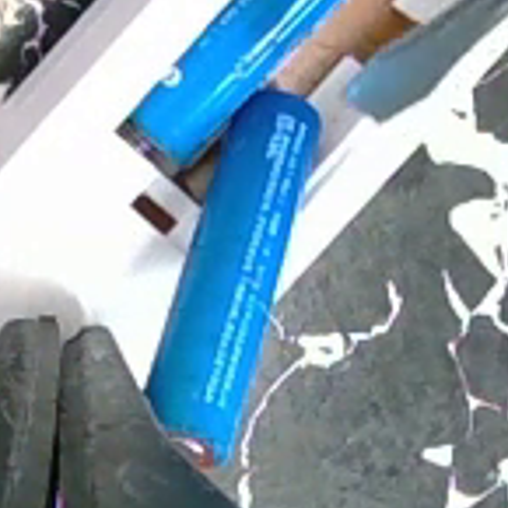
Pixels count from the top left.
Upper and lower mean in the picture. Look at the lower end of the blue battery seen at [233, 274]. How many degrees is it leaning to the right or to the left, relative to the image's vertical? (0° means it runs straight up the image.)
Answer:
Left by 17 deg.
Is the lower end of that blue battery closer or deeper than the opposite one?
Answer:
Closer.
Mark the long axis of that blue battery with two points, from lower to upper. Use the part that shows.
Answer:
[179, 456] and [287, 94]
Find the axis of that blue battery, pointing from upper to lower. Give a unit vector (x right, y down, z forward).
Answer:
x=-0.27, y=0.90, z=-0.34
